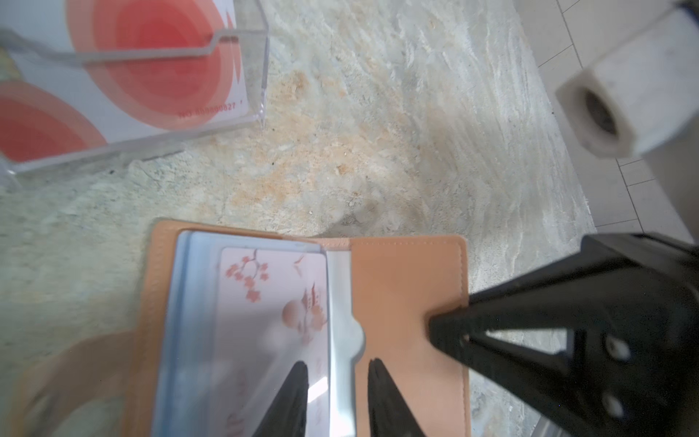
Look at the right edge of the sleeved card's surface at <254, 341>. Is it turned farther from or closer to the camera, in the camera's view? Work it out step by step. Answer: Normal (right, down, forward): (0.56, -0.22, -0.80)
Result: farther
